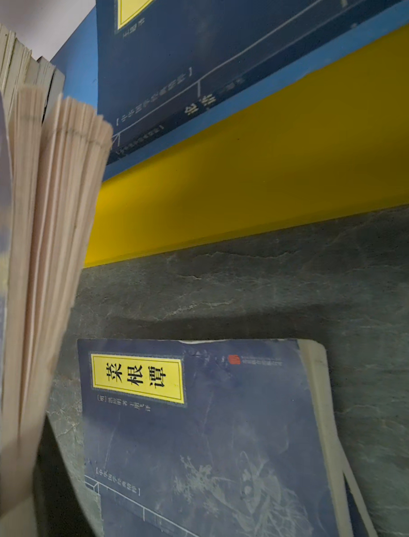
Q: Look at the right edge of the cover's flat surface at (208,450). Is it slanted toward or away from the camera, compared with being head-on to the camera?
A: Toward.
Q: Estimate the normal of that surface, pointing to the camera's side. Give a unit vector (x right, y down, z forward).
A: (-0.51, -0.12, -0.85)
